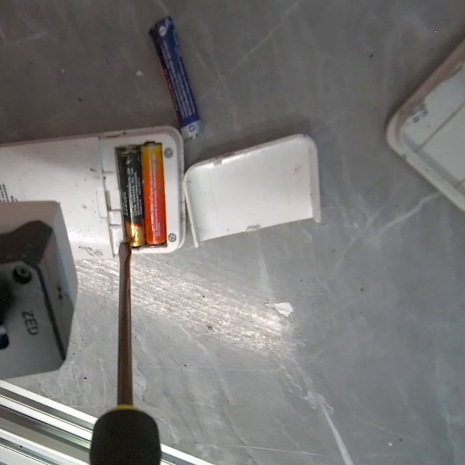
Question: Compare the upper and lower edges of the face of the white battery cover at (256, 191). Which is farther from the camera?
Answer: lower

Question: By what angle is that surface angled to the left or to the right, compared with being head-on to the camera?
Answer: right by 5°

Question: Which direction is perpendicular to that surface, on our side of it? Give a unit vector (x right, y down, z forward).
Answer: [0.03, 0.32, -0.95]

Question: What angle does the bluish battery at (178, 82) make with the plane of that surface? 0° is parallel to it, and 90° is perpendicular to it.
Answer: 2°

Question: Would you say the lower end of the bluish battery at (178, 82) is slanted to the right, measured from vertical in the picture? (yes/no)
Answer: yes

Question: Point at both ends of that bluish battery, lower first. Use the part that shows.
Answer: (194, 137) and (159, 20)

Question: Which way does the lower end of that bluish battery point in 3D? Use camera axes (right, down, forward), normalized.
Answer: [0.29, 0.92, 0.28]

